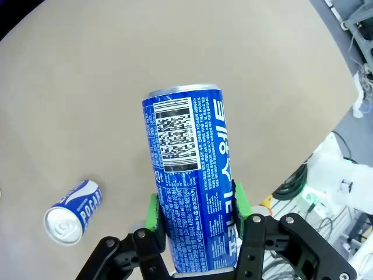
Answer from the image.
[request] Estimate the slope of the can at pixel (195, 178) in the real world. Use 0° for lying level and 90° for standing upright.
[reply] 2 degrees
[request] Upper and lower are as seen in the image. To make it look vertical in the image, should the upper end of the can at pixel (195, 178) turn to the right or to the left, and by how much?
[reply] turn it 7 degrees to the right
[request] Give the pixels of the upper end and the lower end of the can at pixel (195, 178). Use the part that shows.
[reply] (183, 85) and (207, 271)
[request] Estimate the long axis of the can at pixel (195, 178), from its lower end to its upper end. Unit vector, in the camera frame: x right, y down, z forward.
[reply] [-0.13, -0.99, -0.04]
